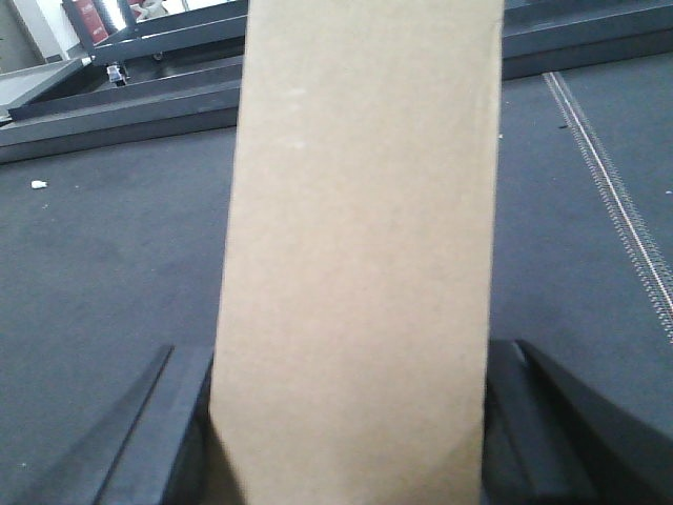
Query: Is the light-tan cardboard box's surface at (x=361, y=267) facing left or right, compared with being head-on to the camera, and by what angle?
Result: 1 degree left
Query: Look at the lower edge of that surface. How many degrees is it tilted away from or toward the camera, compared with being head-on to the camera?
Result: 1 degree toward the camera
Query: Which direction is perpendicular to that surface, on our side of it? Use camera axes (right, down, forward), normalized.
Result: x=-0.07, y=-0.06, z=-1.00
